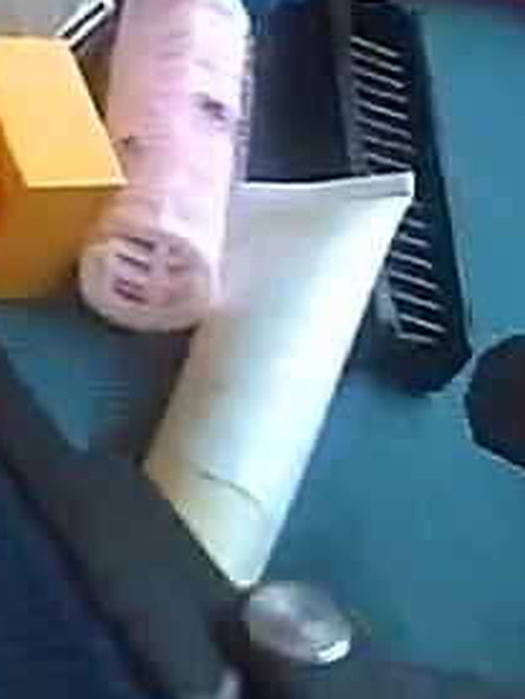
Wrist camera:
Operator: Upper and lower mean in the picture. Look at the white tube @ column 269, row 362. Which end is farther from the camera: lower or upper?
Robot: The upper end
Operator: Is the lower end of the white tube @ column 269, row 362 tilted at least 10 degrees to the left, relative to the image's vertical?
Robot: Yep
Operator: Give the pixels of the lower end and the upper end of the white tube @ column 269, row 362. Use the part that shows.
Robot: column 189, row 565 and column 336, row 153
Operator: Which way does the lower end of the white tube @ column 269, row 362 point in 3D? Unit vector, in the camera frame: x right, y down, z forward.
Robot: x=-0.22, y=0.63, z=-0.75
